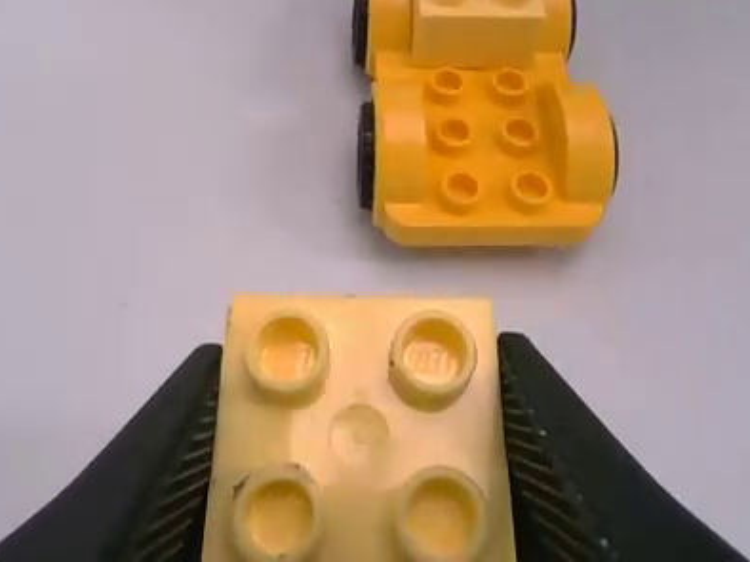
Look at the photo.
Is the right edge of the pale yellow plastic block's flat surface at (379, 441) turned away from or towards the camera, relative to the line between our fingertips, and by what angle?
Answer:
1° away.
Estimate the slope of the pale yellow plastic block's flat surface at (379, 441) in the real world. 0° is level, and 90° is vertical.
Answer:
6°.
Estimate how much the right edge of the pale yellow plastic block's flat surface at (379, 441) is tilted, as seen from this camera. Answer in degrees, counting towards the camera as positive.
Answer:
-2
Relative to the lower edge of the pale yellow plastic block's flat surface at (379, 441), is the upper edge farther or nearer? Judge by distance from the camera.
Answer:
Farther.
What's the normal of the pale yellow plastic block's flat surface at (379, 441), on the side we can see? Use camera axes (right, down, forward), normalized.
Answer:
(0.04, -0.34, -0.94)
